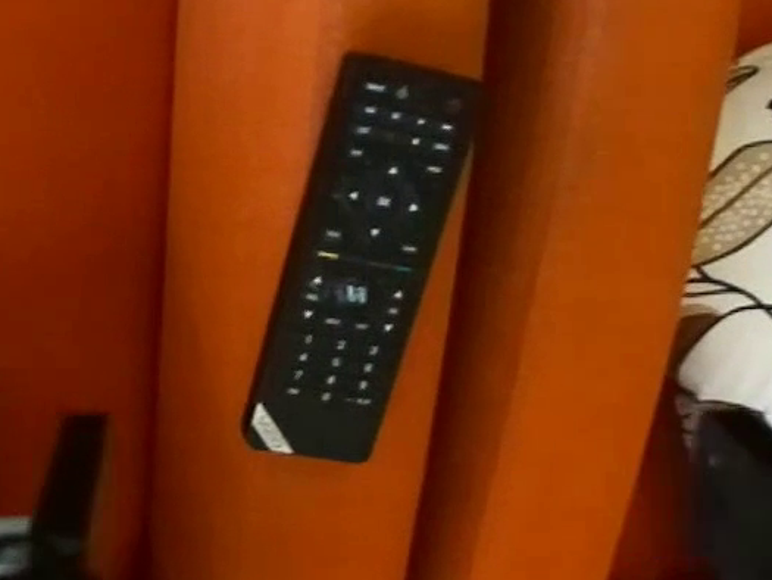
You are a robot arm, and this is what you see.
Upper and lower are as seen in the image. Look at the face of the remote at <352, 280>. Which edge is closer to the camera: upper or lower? The upper edge.
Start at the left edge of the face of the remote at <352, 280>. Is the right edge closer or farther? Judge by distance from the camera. Farther.
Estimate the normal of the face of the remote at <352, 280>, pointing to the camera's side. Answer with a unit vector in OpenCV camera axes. [0.35, 0.31, -0.88]
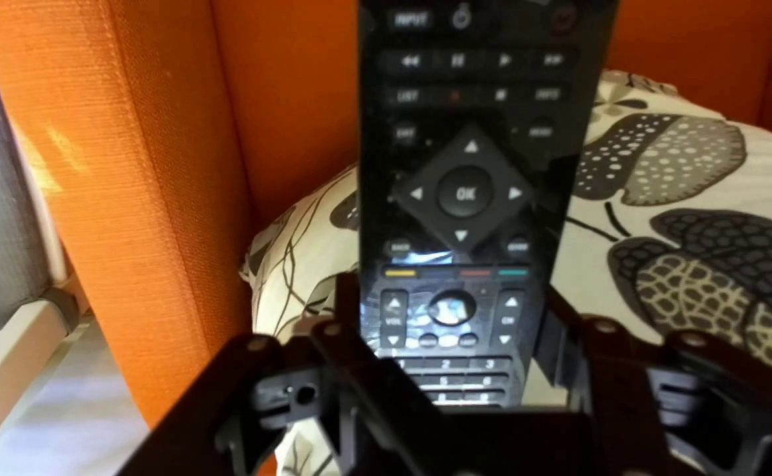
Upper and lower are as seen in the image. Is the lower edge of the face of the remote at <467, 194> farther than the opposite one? Yes.
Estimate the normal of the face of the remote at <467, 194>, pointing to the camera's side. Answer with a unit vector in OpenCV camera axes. [0.04, 0.48, -0.88]
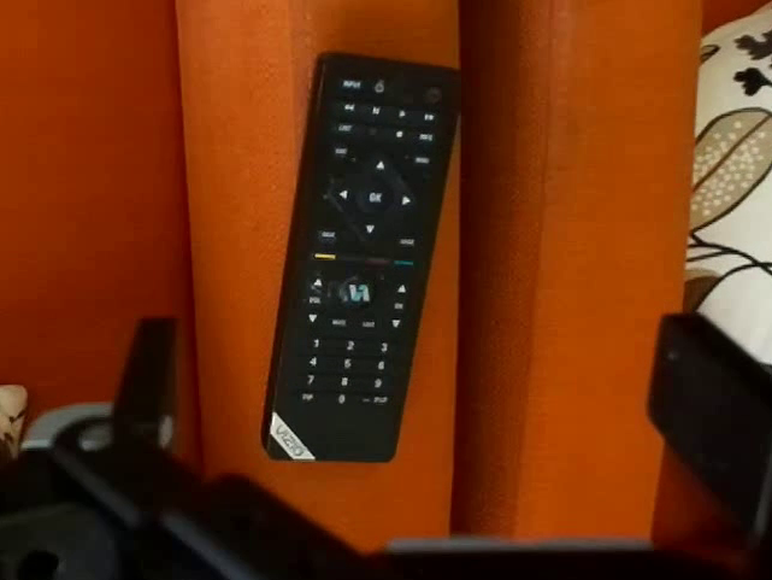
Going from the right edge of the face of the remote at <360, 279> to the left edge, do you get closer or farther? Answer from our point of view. Closer.
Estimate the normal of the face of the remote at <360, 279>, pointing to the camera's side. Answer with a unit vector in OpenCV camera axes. [0.34, 0.28, -0.90]
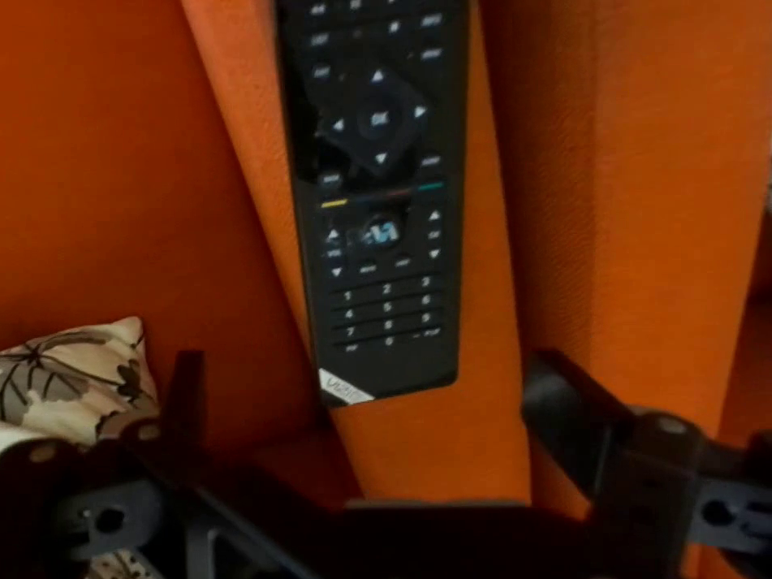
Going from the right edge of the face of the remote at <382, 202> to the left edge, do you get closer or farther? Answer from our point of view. Closer.
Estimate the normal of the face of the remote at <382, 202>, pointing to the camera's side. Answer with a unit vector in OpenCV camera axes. [0.32, 0.46, -0.83]
